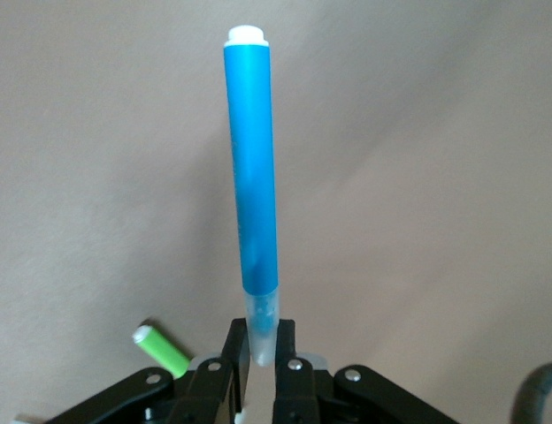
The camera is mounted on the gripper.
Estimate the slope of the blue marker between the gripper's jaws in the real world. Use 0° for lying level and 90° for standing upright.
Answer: 4 degrees.
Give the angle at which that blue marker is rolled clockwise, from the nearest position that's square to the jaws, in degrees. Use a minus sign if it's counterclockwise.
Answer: -2
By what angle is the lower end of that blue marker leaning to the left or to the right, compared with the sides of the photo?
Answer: 4 degrees right.
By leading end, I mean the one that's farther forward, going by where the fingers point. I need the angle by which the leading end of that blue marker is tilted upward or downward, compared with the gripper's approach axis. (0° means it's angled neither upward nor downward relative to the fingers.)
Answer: 74 degrees down.
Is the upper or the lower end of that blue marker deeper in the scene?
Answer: Lower.
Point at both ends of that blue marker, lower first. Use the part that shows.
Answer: <268, 365> and <243, 25>
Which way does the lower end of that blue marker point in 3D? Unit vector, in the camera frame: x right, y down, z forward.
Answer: x=0.05, y=0.92, z=0.38
